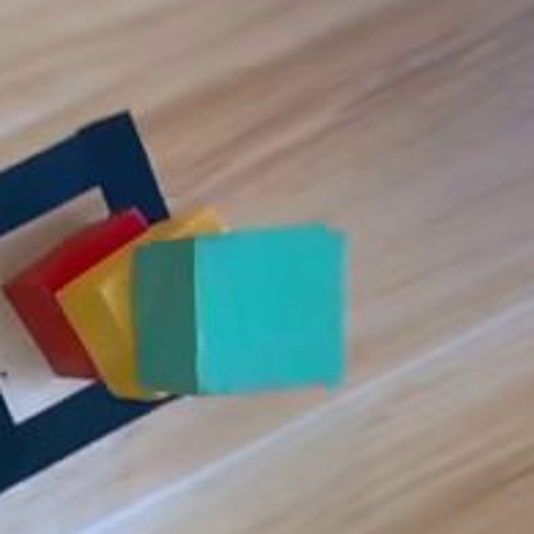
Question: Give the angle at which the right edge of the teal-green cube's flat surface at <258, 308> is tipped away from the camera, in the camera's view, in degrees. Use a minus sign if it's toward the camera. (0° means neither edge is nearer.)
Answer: 28

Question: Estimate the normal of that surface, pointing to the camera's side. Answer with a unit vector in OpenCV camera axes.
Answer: (0.47, -0.05, -0.88)

